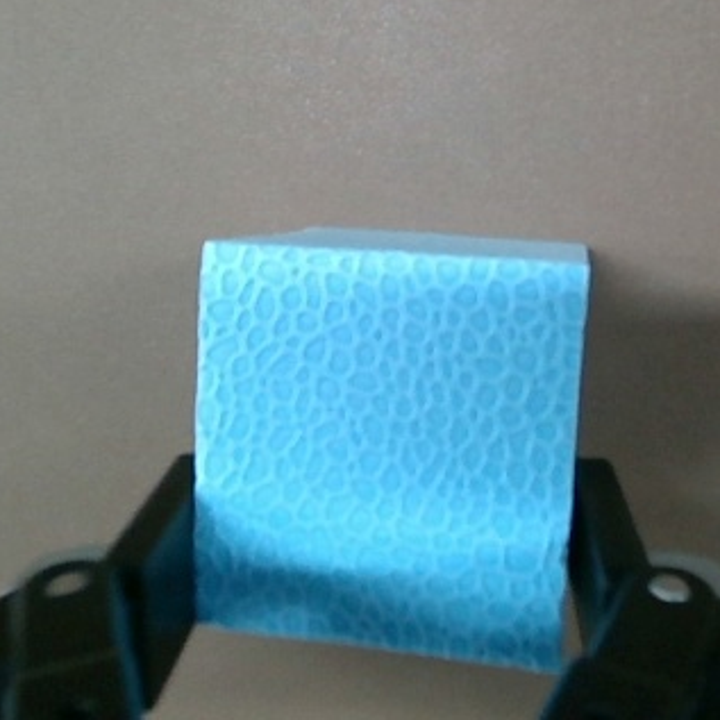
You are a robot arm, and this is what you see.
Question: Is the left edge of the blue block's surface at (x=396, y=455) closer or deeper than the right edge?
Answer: deeper

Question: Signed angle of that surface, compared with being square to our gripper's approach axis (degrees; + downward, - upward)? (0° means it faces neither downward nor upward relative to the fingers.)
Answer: -8

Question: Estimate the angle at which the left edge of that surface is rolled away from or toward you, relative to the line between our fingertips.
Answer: 7 deg away

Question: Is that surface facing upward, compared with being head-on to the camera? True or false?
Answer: false

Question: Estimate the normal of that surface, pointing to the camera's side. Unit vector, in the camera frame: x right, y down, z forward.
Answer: x=-0.23, y=0.18, z=-0.96

